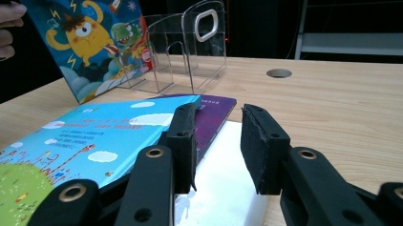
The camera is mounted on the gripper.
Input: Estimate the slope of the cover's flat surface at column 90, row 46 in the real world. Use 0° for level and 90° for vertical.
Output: 84°
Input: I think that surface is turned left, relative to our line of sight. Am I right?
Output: No
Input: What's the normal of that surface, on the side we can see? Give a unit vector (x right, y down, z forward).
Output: (0.78, 0.15, -0.61)
